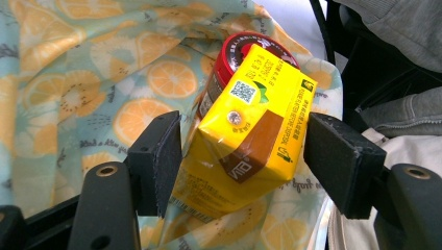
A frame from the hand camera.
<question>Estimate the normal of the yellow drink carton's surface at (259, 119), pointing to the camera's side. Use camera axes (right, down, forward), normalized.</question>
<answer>x=0.32, y=-0.48, z=-0.82</answer>
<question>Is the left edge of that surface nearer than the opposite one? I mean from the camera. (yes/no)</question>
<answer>yes</answer>
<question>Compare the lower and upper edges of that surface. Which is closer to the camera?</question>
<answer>lower</answer>
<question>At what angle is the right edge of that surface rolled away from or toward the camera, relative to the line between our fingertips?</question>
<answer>19 degrees away</answer>
